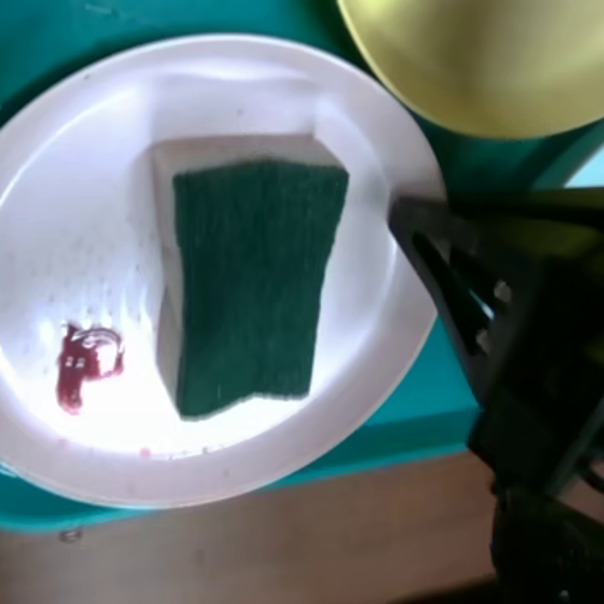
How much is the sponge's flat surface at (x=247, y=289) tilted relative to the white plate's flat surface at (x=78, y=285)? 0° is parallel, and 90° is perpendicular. 2 deg
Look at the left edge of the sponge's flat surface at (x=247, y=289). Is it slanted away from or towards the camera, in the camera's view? Towards
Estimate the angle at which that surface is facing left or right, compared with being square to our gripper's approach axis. Right by 17 deg
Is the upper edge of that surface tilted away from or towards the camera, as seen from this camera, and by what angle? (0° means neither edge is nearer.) Towards by 30 deg
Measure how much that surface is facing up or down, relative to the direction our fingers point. Down by 5 deg
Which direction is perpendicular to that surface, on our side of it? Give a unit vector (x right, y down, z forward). (0.40, 0.49, -0.77)
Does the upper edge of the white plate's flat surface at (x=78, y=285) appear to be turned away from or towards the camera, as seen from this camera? Towards
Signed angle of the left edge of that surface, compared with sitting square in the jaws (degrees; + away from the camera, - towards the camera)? -16
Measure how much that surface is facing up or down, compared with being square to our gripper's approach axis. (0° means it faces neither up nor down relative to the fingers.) Down by 7 deg
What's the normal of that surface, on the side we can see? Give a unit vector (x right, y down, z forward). (0.38, 0.51, -0.77)
